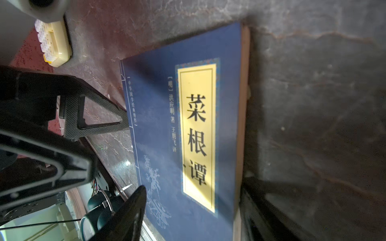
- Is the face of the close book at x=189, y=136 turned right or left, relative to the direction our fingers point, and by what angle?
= 39 degrees left
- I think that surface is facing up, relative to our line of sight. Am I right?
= no
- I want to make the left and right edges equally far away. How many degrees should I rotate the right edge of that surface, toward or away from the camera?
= turn it 41 degrees away from the camera
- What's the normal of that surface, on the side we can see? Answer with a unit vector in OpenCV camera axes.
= (-0.61, 0.22, -0.76)
